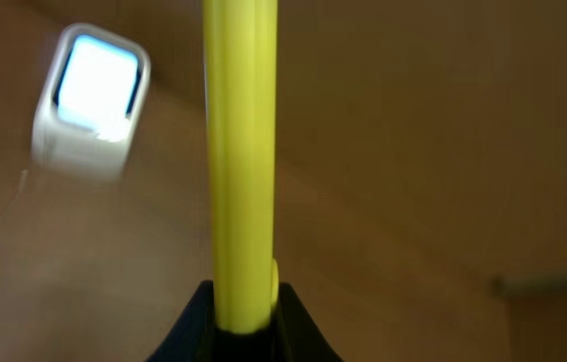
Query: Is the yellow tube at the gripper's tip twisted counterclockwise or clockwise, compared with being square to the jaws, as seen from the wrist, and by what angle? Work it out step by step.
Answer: Ends: upper (x=242, y=0); lower (x=242, y=333)
Axis, lower to upper (right, down, forward): [0.03, -0.97, -0.25]
Fingers: [-0.08, -0.42, 0.90]
Result: 0 deg
